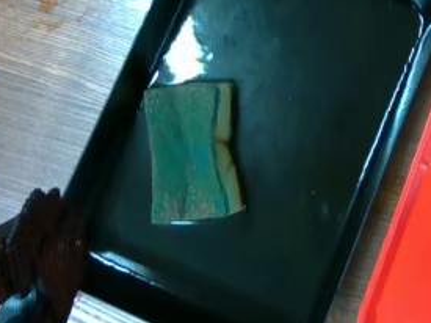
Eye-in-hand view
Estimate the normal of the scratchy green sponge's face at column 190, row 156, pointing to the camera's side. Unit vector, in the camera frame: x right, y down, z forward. [-0.19, 0.12, -0.98]
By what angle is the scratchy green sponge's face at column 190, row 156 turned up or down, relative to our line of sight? Down by 6°.
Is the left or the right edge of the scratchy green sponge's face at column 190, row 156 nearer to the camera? Right.
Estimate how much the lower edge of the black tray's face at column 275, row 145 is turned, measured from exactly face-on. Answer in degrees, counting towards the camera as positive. -3
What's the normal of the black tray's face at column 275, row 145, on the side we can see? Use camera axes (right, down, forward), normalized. [-0.24, 0.07, -0.97]
